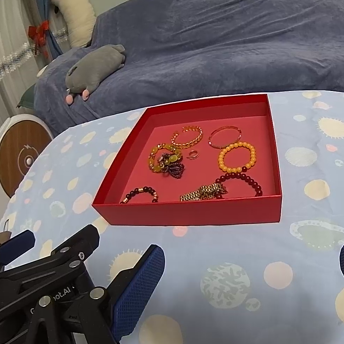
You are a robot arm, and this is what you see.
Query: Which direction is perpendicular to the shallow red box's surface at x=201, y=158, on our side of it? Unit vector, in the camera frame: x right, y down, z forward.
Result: x=-0.32, y=-0.70, z=-0.64
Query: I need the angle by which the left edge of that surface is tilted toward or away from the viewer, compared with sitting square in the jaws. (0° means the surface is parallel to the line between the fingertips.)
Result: Away by 4°
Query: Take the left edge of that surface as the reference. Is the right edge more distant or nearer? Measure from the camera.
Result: Nearer
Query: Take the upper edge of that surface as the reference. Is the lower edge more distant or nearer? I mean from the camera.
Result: Nearer
